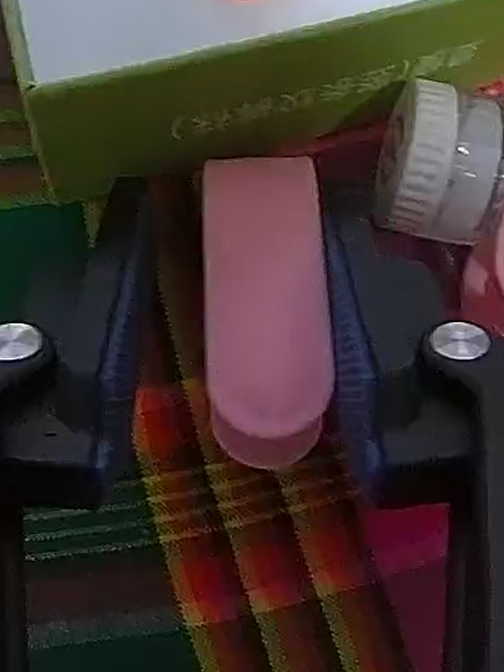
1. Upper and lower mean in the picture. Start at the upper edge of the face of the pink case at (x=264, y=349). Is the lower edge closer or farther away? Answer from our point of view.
closer
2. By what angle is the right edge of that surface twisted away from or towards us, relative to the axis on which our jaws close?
towards us by 2°
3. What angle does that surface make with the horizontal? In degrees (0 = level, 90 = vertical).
7°
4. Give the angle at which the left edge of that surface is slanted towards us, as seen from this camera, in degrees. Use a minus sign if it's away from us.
2
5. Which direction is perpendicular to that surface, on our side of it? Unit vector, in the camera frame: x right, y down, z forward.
x=0.01, y=-0.18, z=-0.98
